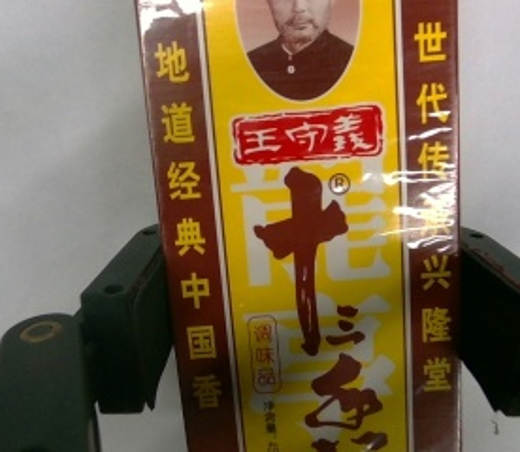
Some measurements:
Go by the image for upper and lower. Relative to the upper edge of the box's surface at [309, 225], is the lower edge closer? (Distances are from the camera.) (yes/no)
no
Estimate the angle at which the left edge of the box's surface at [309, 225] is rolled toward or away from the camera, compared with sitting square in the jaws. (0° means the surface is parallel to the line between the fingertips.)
away by 2°
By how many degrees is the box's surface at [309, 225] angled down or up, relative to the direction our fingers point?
up by 7°
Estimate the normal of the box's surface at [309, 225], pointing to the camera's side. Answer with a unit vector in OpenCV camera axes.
(-0.05, 0.18, -0.98)
